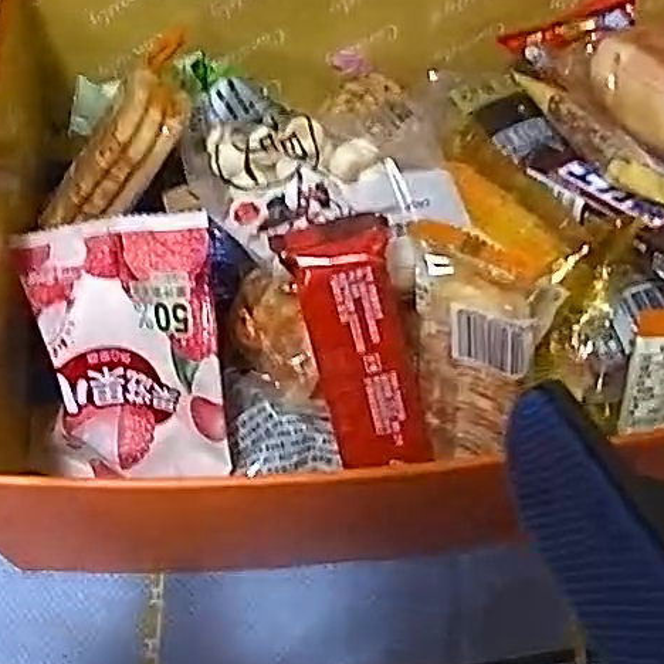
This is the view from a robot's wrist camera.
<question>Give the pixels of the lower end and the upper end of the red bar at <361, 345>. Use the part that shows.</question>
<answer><391, 472> and <329, 218></answer>
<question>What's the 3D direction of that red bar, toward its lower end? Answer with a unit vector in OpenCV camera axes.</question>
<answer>x=0.24, y=0.88, z=0.41</answer>
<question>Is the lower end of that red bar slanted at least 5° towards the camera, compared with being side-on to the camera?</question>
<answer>No.</answer>
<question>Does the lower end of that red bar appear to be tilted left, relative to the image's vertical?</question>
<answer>No.</answer>
